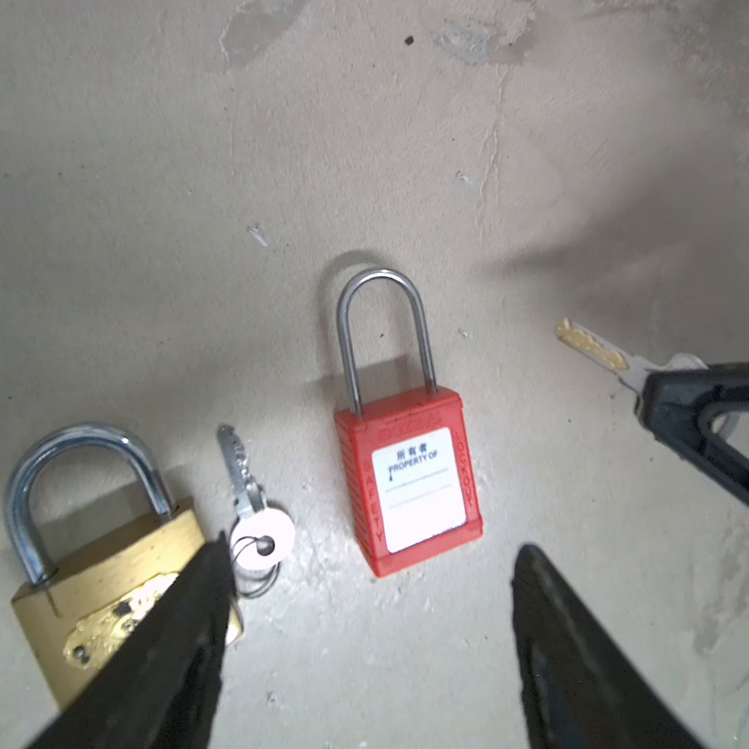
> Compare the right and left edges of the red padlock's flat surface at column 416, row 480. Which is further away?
Right
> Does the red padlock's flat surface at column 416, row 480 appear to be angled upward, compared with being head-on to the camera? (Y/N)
N
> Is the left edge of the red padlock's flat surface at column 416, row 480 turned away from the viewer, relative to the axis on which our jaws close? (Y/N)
N
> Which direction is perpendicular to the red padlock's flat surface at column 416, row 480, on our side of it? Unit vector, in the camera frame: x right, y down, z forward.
x=0.31, y=0.14, z=-0.94
